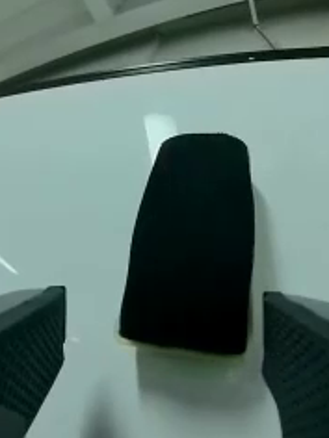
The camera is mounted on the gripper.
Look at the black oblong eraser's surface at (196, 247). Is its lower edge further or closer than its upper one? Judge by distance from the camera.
closer
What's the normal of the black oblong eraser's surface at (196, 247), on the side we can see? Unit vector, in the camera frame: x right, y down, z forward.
x=-0.18, y=-0.47, z=-0.86
